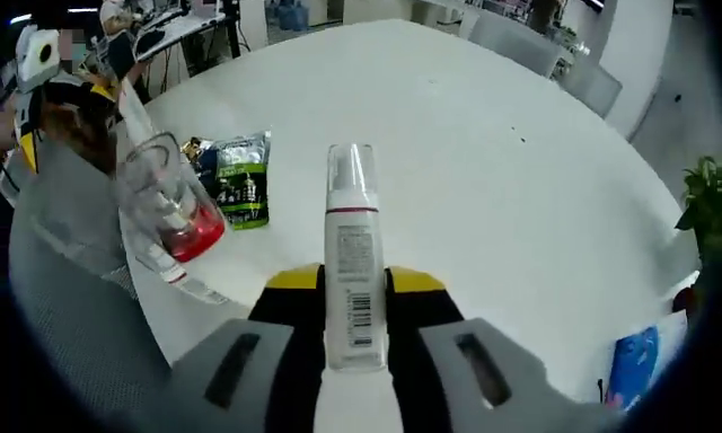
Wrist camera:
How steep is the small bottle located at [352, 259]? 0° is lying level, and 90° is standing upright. 15 deg
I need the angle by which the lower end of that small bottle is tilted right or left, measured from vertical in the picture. right by 1 deg
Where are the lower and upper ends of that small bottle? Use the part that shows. [355, 371] and [351, 145]
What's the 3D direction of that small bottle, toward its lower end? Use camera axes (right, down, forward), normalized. (0.03, 0.96, -0.27)
